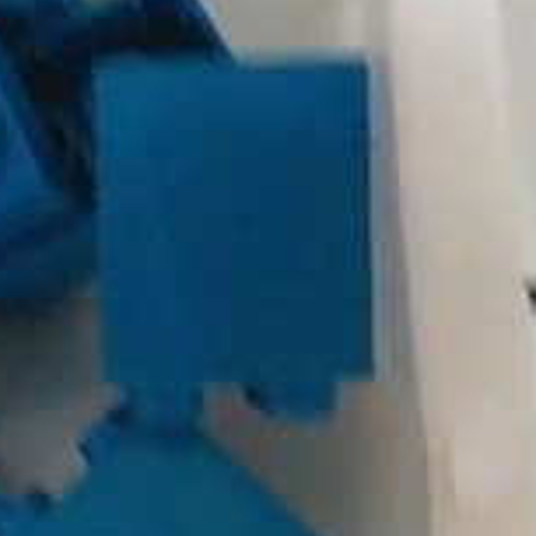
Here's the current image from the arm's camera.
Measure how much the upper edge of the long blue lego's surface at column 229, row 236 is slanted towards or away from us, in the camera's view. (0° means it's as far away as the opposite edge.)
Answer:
3° away from us
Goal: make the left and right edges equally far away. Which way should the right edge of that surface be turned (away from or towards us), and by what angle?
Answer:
turn it 7° towards us
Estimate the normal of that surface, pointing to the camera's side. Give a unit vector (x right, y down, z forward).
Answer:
x=0.14, y=-0.02, z=-0.99
